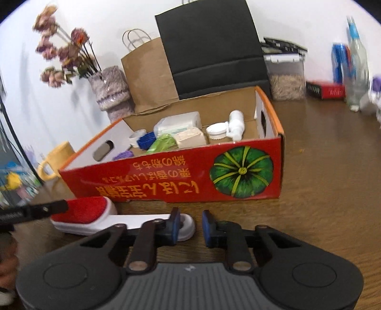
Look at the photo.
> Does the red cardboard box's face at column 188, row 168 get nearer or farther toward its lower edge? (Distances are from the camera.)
Farther
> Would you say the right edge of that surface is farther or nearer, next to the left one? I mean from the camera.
Nearer
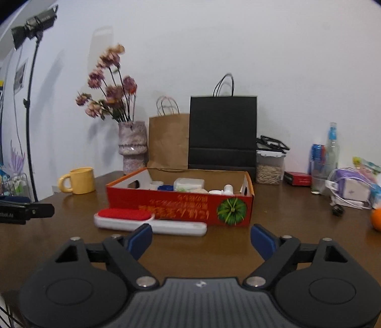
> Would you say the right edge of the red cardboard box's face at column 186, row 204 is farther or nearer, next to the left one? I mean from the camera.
Nearer
